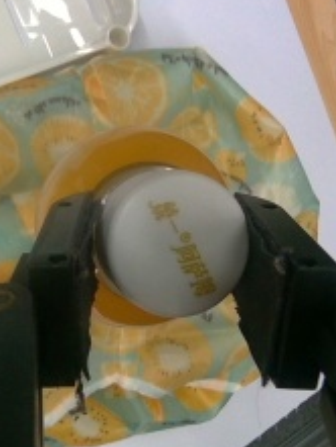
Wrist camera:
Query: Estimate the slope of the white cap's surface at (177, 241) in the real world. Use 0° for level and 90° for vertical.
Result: 13 deg
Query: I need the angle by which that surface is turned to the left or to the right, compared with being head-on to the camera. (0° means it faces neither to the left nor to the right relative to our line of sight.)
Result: right by 13 deg
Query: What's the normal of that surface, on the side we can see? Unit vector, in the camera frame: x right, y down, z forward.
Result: [0.21, -0.02, -0.98]
